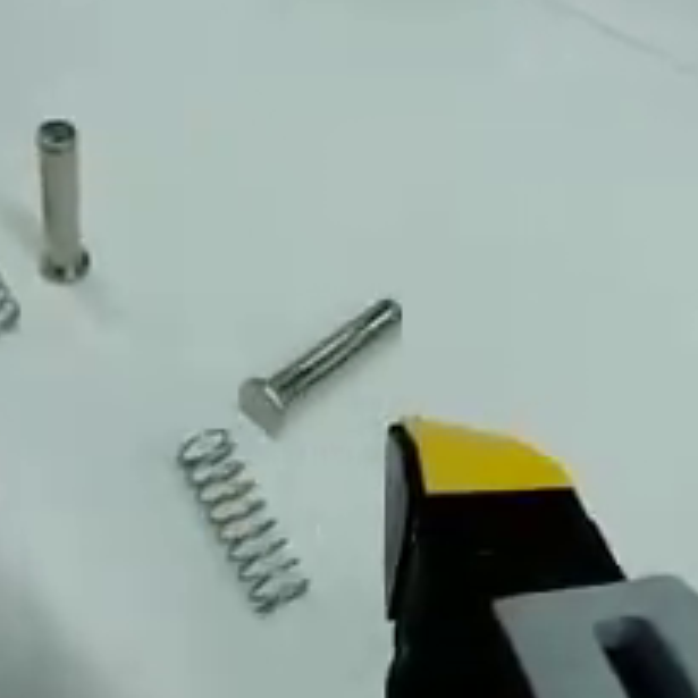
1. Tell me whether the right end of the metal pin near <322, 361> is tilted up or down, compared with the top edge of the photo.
up
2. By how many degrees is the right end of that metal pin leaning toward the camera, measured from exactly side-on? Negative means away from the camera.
-30
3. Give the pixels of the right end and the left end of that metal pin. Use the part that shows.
<397, 305> and <245, 414>
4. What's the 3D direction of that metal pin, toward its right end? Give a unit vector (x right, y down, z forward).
[0.68, -0.51, 0.52]
